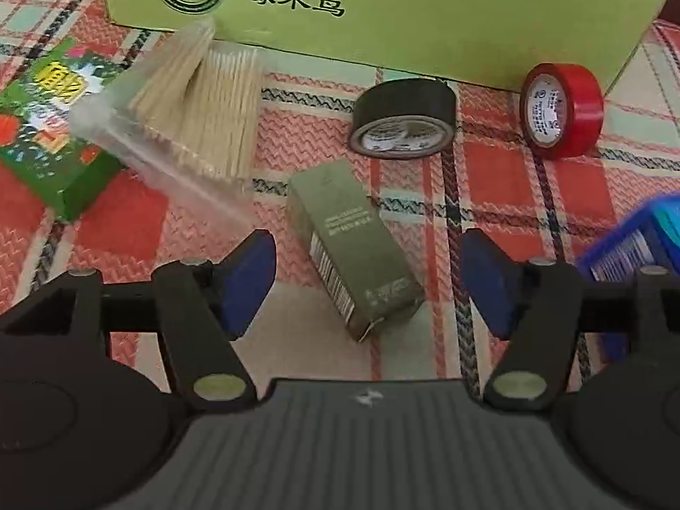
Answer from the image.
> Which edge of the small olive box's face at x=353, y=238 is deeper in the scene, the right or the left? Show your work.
Normal (right, down, forward): [0.11, -0.46, -0.88]
Result: Right
